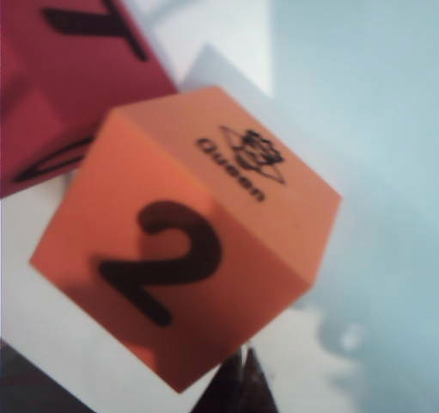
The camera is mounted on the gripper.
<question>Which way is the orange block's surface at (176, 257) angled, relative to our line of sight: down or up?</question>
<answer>Down</answer>
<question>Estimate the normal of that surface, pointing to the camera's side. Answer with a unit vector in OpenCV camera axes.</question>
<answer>[-0.37, 0.36, -0.86]</answer>
